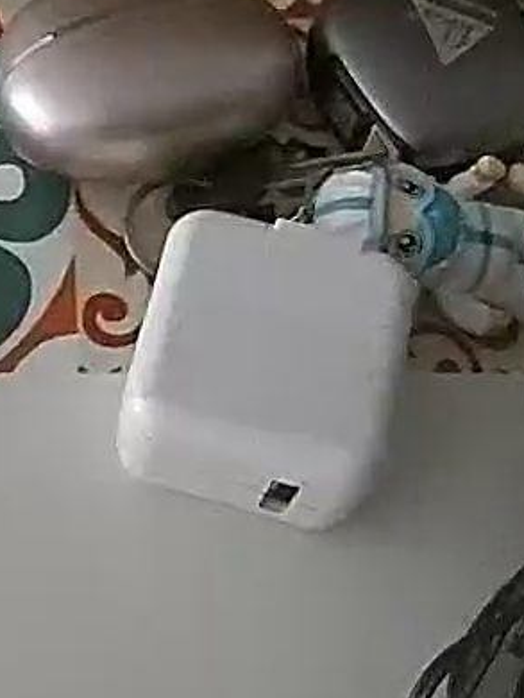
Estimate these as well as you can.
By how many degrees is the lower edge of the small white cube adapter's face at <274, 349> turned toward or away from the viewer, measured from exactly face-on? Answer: 26° toward the viewer
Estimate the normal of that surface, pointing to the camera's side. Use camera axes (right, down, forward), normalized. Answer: [0.14, -0.44, -0.89]
